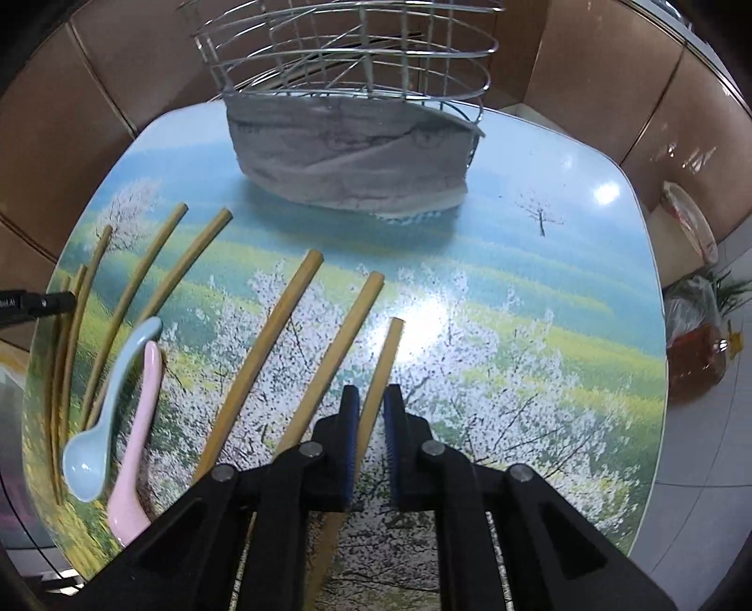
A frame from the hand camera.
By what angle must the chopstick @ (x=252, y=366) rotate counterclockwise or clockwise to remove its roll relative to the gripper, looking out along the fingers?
Turn it CCW by 30°
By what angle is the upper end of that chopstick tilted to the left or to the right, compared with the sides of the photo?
Right by 28°
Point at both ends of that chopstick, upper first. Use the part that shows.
(x=319, y=252) and (x=197, y=483)
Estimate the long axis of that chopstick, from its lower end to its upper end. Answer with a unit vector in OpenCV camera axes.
[0.44, -0.84, 0.30]
